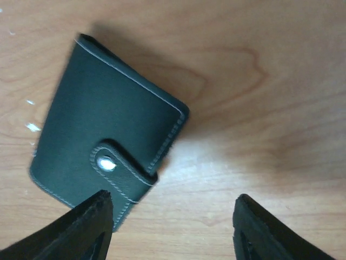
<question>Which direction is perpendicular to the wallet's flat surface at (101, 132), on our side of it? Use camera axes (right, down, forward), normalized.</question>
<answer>(-0.27, 0.28, -0.92)</answer>
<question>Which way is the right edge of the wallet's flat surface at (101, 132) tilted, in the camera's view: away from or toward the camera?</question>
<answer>Toward.</answer>
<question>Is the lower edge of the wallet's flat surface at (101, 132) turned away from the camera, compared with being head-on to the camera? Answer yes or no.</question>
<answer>Yes.</answer>
